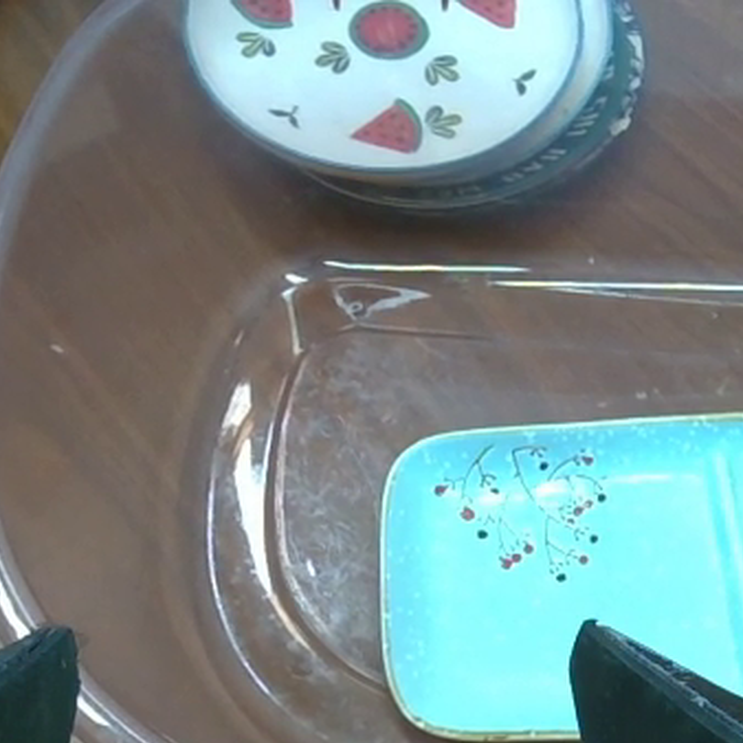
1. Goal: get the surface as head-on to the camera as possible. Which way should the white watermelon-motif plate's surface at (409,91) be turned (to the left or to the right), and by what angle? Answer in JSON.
{"turn": "none", "degrees": 0}
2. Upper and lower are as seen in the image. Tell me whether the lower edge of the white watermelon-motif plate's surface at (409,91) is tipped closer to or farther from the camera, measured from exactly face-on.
closer
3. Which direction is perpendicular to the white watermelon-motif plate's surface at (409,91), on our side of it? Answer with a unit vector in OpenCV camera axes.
[-0.03, -0.52, -0.85]
